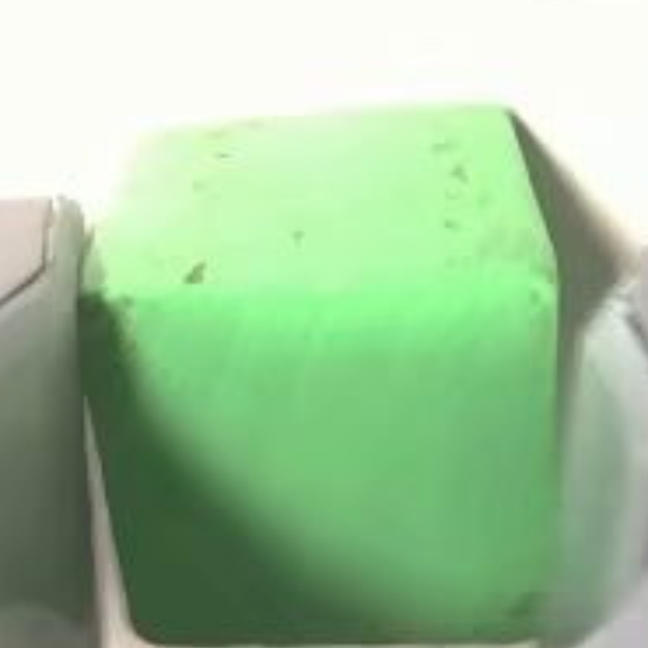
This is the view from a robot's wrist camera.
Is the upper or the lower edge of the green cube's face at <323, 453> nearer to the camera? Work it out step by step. Normal (right, down, forward): [0.02, 0.40, -0.92]
Result: Upper
